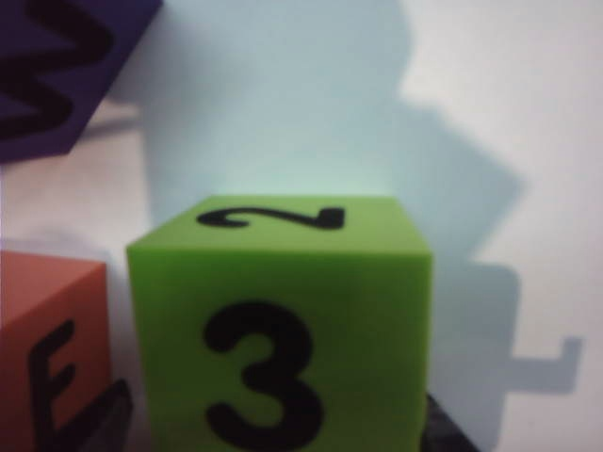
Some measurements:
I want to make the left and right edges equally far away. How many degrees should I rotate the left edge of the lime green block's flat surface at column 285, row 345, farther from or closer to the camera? turn it closer to the camera by 8°
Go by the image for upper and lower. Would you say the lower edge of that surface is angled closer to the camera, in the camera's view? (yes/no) no
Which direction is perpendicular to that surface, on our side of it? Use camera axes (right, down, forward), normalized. [-0.09, 0.24, -0.97]
